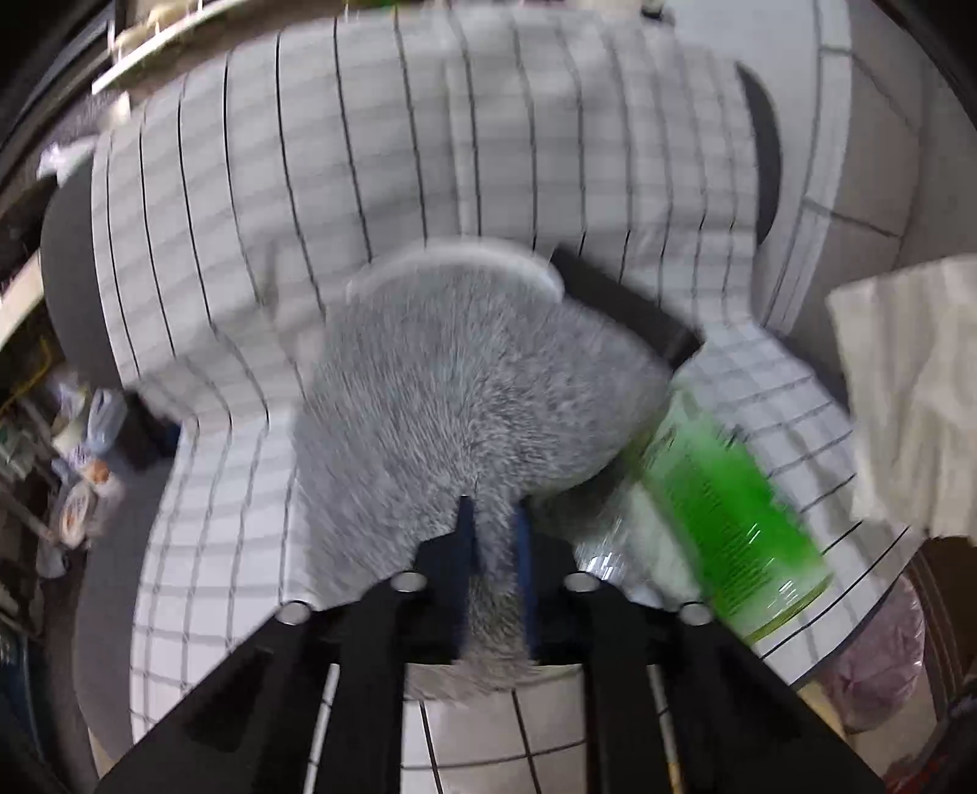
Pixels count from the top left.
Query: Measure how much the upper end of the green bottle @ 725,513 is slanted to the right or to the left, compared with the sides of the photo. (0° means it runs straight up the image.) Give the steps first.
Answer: Ends: upper 654,409; lower 785,622
Result: Left by 32°
